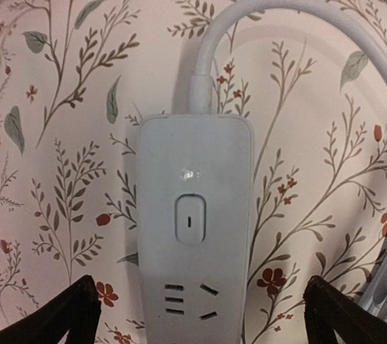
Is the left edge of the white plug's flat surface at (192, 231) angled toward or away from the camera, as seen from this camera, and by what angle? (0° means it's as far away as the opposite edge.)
8 deg away from the camera

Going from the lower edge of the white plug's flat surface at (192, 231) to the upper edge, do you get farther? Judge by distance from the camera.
no

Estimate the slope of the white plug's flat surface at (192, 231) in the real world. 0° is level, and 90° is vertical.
2 deg

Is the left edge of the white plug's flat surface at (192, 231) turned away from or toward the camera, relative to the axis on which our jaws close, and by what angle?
5 deg away from the camera

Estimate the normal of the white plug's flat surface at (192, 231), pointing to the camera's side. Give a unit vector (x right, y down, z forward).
x=-0.13, y=0.08, z=-0.99

